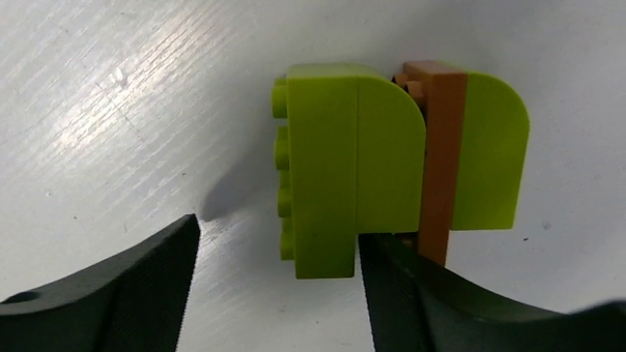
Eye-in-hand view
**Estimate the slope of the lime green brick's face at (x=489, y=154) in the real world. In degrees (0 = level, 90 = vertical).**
2°.

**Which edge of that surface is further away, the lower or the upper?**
Lower.

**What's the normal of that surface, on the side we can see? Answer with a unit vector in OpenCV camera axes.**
[0.06, 0.36, -0.93]

